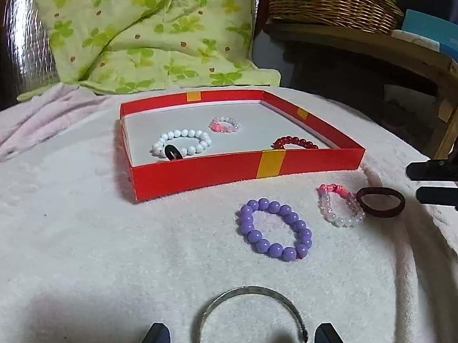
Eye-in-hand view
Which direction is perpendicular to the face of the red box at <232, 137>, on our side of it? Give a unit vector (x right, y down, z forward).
x=0.06, y=-0.88, z=-0.47
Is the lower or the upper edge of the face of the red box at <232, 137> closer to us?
lower
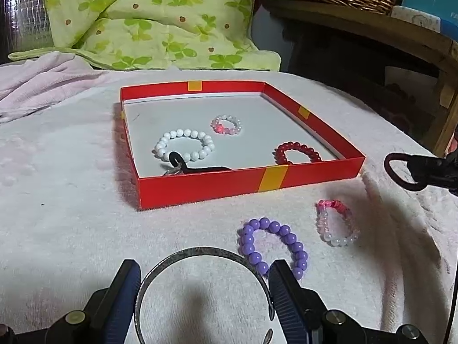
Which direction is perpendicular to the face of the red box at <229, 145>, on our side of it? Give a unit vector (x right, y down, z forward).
x=0.13, y=-0.81, z=-0.57
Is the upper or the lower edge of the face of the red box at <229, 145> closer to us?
lower
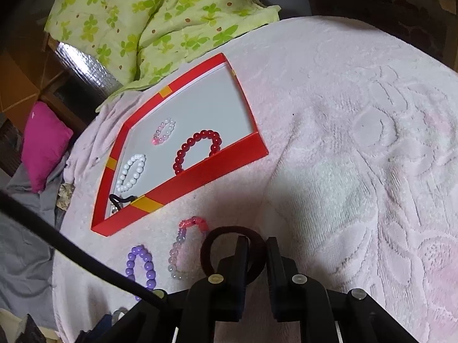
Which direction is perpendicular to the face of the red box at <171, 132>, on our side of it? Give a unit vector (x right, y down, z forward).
x=-0.47, y=-0.52, z=-0.72
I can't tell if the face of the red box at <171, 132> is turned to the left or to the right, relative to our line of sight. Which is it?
left
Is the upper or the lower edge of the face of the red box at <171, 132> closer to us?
lower
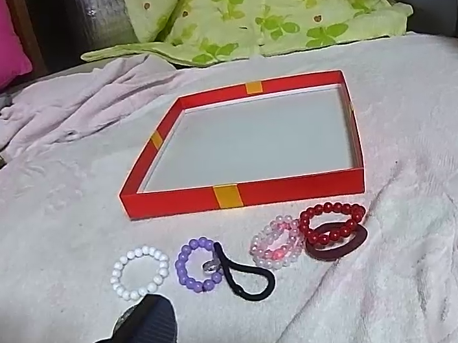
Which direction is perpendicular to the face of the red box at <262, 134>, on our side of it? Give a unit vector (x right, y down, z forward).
x=-0.26, y=-0.81, z=-0.53
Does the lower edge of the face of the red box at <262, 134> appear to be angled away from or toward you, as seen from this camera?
toward
